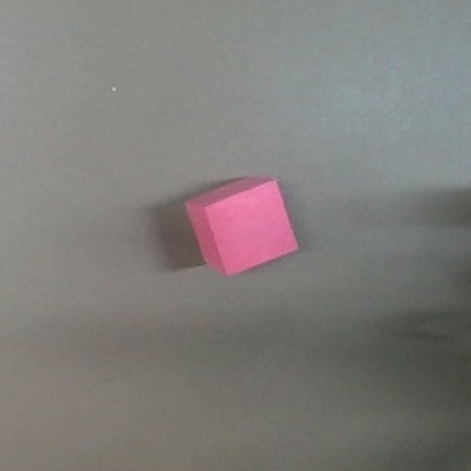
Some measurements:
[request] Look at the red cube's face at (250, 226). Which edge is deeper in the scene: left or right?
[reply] Right
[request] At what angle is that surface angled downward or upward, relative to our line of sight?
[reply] Down by 6 degrees
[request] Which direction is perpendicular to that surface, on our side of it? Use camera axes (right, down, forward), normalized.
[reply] (0.30, 0.12, -0.95)
